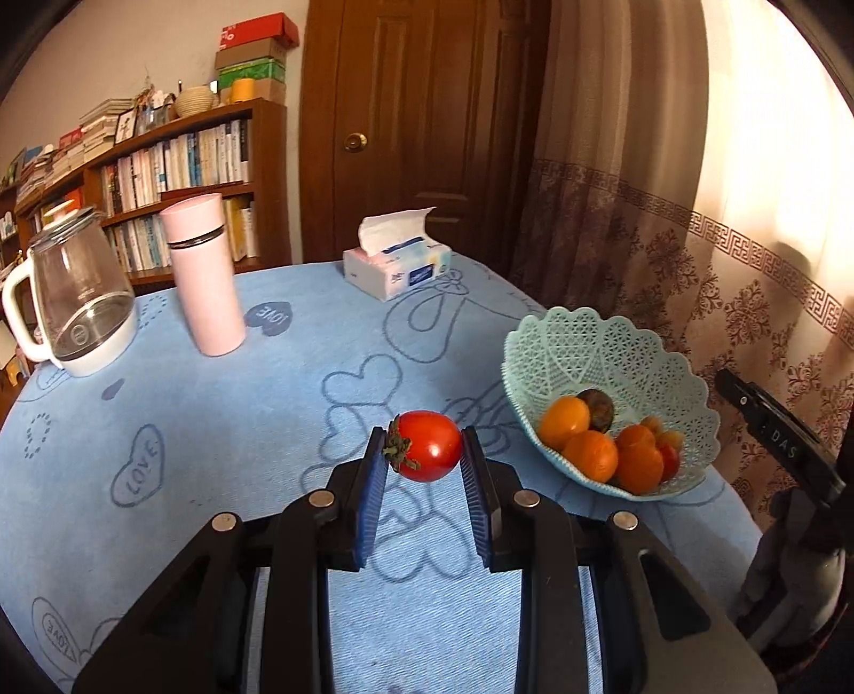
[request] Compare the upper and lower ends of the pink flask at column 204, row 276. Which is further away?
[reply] the lower end
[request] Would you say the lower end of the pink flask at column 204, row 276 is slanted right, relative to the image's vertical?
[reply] yes
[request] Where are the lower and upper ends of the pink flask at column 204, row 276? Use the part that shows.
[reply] column 224, row 355 and column 192, row 197
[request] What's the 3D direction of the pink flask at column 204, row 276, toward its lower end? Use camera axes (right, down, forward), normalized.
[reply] [-0.11, 0.81, 0.58]
